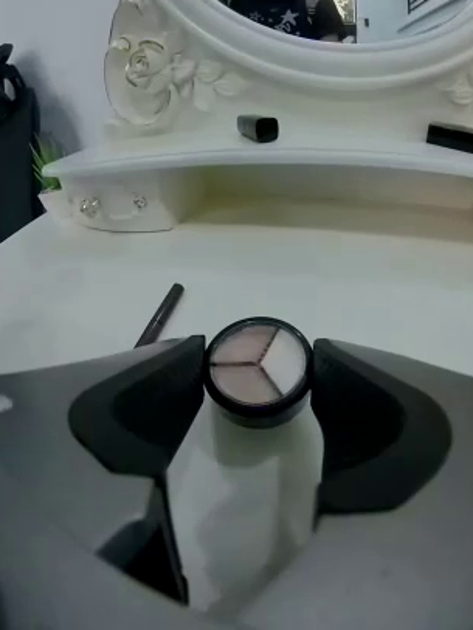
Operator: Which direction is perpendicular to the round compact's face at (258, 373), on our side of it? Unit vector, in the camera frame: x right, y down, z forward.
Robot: [-0.07, -0.48, -0.88]
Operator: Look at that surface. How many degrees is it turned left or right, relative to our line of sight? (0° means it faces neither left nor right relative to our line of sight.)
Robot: 0 degrees
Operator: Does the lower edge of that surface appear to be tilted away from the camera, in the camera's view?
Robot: no
